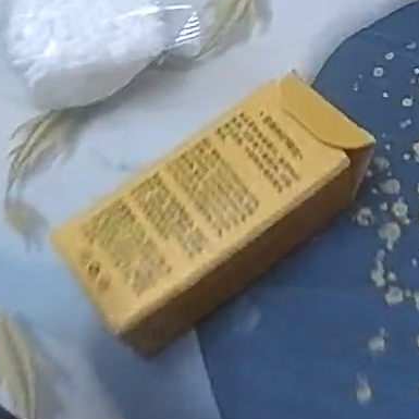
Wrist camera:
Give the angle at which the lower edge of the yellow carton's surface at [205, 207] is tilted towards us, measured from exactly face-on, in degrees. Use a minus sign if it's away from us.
19
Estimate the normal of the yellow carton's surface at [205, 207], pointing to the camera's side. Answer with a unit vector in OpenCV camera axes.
(-0.15, -0.32, -0.93)
